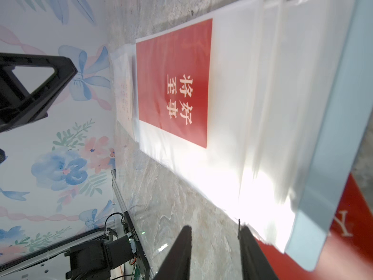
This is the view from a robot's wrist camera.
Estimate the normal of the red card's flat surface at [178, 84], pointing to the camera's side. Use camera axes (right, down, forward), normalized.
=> x=-0.82, y=0.14, z=-0.56
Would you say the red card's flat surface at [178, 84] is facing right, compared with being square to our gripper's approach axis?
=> no
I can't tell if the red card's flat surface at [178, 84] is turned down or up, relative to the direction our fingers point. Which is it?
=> up
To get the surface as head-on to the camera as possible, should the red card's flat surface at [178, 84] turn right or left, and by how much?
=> turn it 57° right
